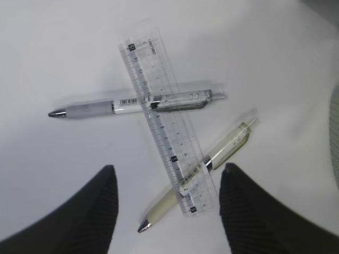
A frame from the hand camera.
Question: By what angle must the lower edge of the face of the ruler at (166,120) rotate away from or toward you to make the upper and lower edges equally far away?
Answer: turn it 9 degrees toward me

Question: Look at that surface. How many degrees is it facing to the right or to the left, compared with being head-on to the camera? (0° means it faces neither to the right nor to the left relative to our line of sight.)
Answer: 1 degree to the right

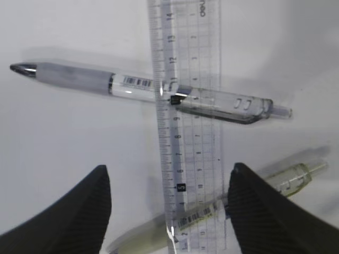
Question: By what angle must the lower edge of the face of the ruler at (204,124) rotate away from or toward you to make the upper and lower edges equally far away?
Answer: turn it 15 degrees toward me

